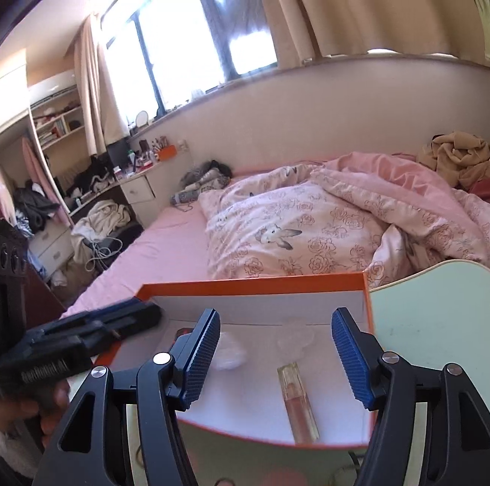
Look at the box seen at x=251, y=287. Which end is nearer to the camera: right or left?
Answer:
Right
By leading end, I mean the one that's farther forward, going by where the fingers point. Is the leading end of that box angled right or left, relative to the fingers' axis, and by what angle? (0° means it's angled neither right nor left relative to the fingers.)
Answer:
75 degrees left
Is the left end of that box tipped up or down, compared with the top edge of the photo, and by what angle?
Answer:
2 degrees down
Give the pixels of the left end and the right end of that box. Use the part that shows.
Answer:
x=134, y=289 and x=369, y=279
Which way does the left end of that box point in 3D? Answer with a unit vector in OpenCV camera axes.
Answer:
[-0.91, 0.11, 0.40]
